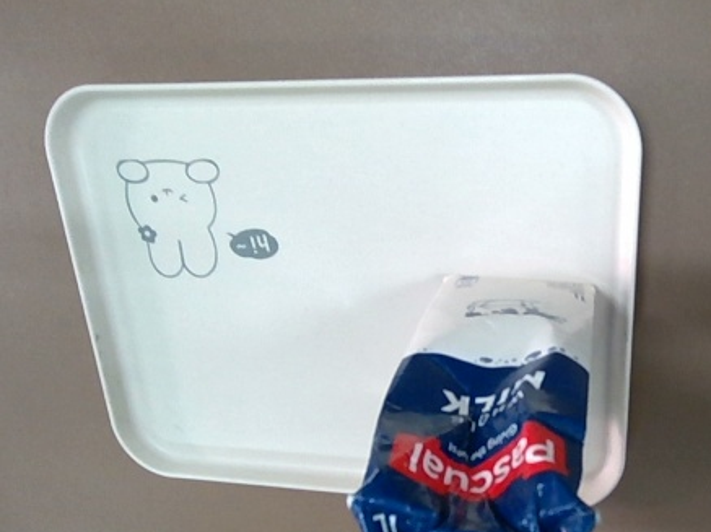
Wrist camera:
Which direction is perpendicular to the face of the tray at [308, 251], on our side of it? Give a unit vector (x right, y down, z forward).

(-0.39, 0.18, -0.90)

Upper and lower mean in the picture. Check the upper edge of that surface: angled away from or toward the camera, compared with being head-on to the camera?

toward the camera

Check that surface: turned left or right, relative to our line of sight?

left

